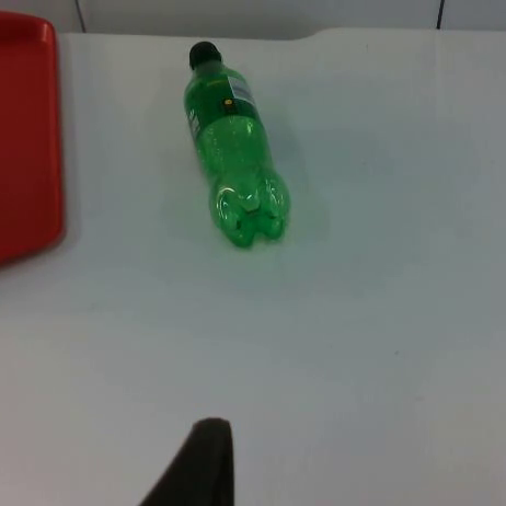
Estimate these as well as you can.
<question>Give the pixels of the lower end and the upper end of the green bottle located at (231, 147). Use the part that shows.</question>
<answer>(260, 244) and (200, 42)</answer>
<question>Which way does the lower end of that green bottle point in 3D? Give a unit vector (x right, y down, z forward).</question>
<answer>[0.22, 0.78, -0.59]</answer>
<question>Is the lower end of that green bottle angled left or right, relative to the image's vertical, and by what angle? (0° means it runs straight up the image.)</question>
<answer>right by 17°</answer>
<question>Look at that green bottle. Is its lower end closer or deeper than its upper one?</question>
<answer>closer</answer>
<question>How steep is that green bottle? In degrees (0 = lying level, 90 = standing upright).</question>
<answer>6°</answer>
